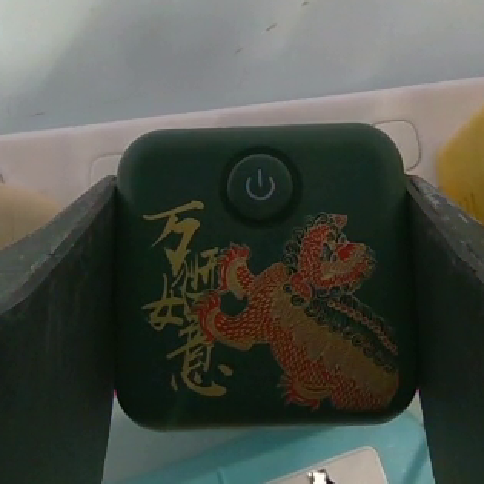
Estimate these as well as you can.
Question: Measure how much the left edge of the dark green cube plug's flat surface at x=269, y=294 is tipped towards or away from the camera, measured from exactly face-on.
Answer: Away by 1 deg

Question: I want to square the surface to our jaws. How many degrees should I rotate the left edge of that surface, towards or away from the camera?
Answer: Turn it towards the camera by 1 deg

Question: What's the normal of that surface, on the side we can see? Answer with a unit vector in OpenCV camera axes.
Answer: x=-0.06, y=-0.01, z=-1.00

